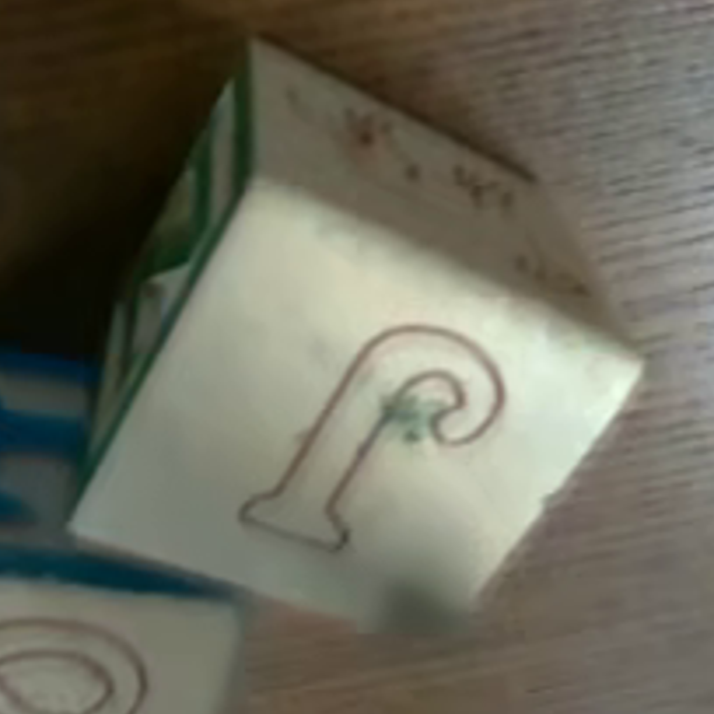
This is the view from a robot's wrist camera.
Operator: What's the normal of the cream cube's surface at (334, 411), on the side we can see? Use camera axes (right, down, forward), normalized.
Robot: x=0.07, y=0.42, z=-0.90
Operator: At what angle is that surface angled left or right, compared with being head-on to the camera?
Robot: 4 degrees right
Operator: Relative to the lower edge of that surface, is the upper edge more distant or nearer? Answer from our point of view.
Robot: nearer
